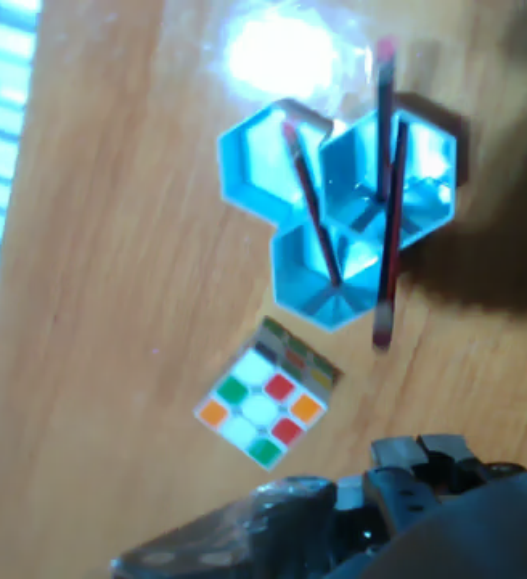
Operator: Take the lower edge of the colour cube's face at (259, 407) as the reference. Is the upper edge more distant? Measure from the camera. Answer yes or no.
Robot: No.
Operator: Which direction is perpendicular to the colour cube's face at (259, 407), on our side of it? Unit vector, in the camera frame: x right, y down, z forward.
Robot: x=-0.14, y=0.29, z=-0.95
